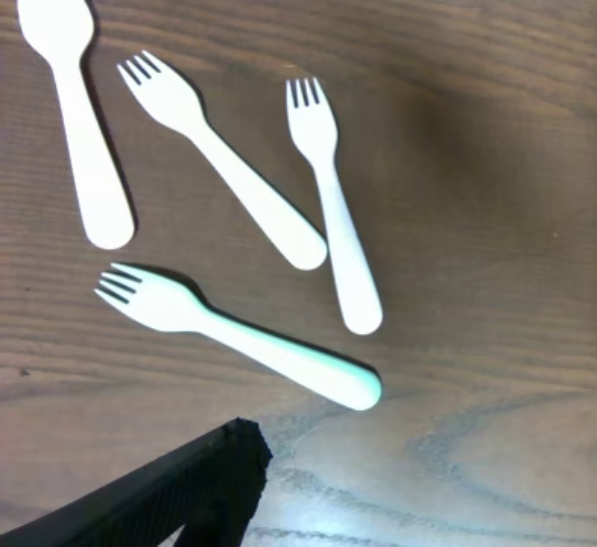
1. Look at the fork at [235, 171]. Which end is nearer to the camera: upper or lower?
lower
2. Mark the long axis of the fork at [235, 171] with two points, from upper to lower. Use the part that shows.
[129, 57] and [320, 263]
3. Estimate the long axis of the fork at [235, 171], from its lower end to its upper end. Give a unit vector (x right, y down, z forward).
x=-0.64, y=-0.74, z=0.20
